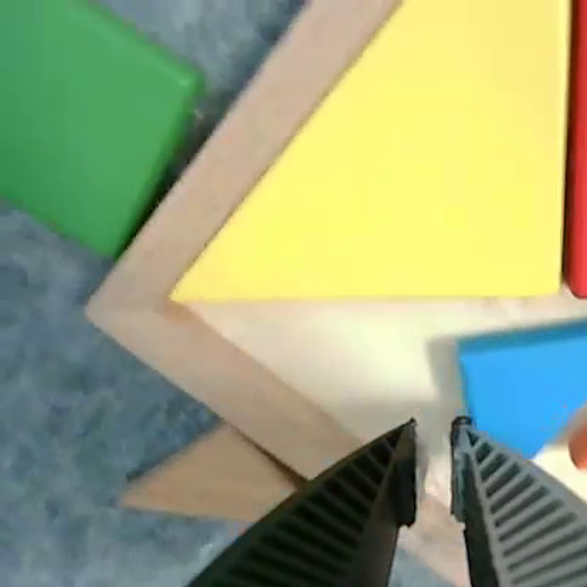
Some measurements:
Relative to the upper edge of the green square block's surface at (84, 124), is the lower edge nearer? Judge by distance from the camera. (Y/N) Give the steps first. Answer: Normal (right, down, forward): [-0.27, 0.36, -0.89]
Result: N
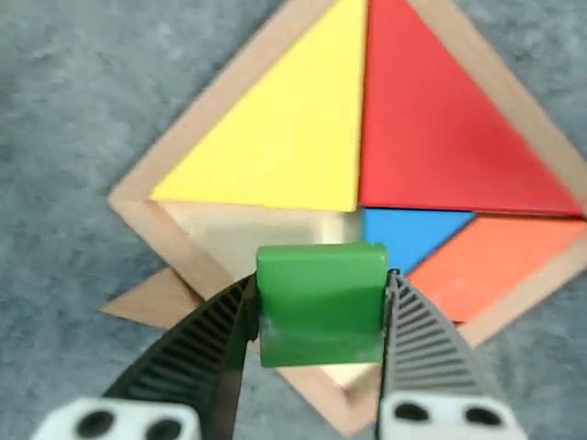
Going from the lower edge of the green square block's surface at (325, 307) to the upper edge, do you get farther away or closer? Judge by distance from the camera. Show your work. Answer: Normal (right, down, forward): [-0.06, 0.29, -0.96]
Result: Closer.
